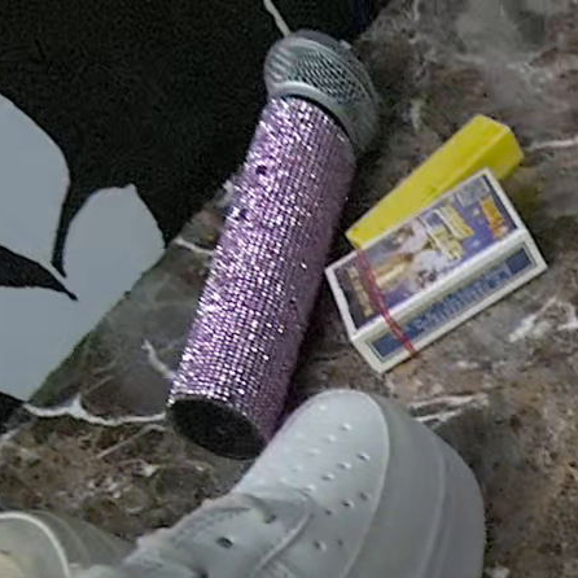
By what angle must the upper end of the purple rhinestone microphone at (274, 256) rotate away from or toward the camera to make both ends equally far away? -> Turn it 46° toward the camera.
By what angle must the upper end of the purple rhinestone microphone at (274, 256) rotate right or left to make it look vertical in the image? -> Turn it 17° left.
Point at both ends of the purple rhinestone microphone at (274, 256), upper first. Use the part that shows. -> (339, 40) and (214, 453)
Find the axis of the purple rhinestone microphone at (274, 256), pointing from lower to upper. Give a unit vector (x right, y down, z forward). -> x=0.27, y=-0.67, z=0.69
